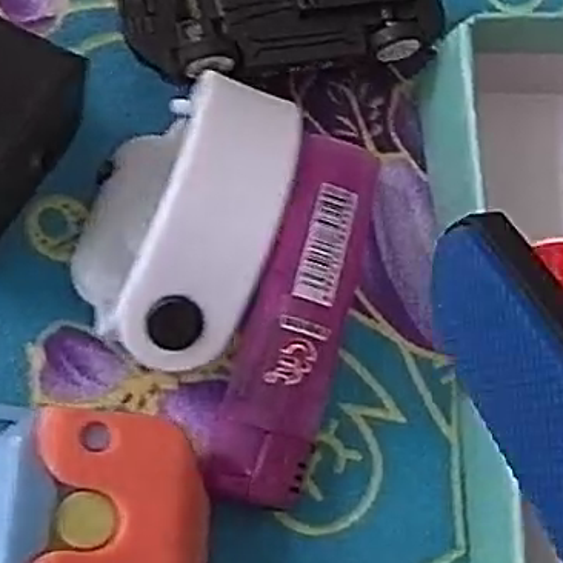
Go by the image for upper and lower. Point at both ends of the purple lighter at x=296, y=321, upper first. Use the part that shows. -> x=341, y=137 and x=243, y=501
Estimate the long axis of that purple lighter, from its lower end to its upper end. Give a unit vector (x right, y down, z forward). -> (0.23, -0.90, 0.36)
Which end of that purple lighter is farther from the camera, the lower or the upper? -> Upper.
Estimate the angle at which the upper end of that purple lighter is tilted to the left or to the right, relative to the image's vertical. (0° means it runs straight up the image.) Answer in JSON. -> {"direction": "right", "degrees": 15}
